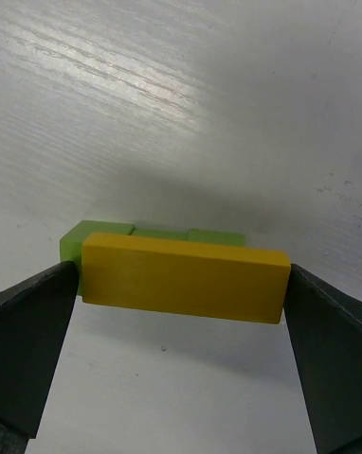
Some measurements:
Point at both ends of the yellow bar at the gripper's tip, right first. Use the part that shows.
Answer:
(288, 292) and (79, 267)
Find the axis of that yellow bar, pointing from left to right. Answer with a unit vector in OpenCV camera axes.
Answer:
(0.99, 0.11, -0.09)
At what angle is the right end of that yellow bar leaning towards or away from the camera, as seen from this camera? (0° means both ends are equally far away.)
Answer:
4 deg towards the camera
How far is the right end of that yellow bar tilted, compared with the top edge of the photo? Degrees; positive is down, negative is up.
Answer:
7
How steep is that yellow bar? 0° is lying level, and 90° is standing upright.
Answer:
1 deg
